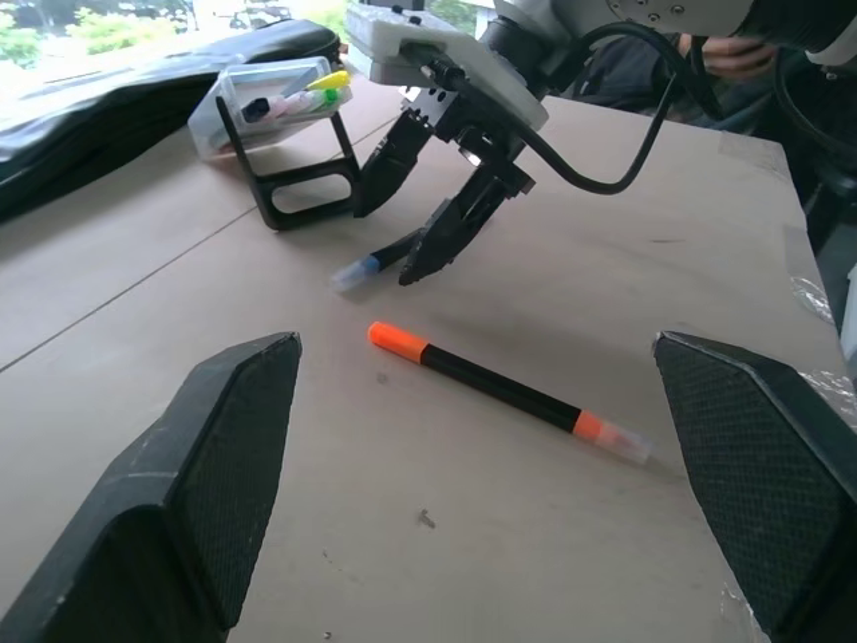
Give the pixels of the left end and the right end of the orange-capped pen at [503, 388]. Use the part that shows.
[369, 329] and [650, 453]
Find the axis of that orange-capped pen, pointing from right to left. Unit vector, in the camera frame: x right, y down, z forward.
x=-0.87, y=-0.36, z=0.34
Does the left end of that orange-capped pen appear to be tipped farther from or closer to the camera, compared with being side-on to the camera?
farther from the camera
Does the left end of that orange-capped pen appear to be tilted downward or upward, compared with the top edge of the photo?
upward
